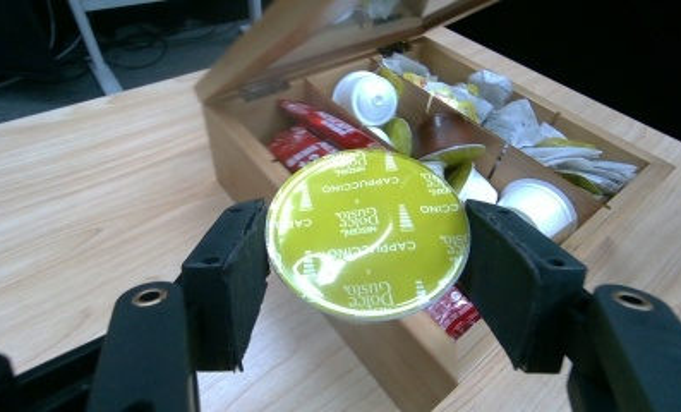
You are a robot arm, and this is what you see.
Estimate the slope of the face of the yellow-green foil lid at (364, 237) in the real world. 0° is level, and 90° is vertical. 12 degrees.
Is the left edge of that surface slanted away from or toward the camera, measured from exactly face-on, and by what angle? 0 degrees.
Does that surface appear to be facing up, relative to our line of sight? Yes.
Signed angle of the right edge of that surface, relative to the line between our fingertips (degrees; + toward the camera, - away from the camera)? 5
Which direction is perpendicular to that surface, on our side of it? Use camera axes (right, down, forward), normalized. x=-0.06, y=-0.55, z=-0.83
